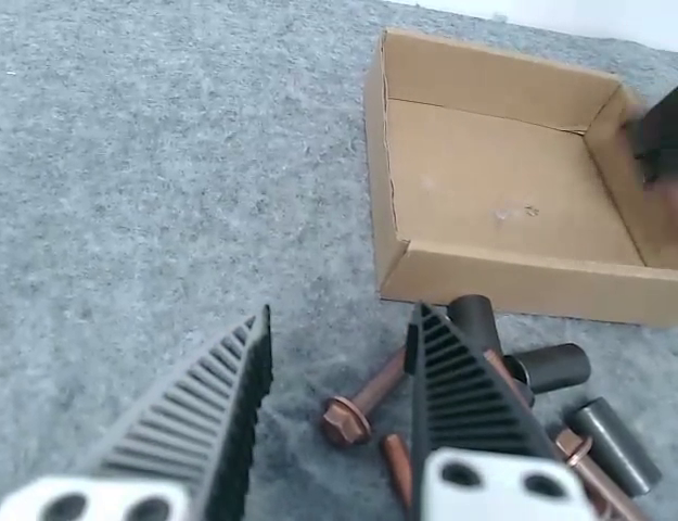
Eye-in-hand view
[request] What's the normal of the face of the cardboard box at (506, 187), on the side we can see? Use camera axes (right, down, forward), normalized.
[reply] x=0.23, y=-0.56, z=-0.79
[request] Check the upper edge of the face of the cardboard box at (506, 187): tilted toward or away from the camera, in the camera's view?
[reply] away
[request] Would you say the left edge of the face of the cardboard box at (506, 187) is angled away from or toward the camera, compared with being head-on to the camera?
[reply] toward
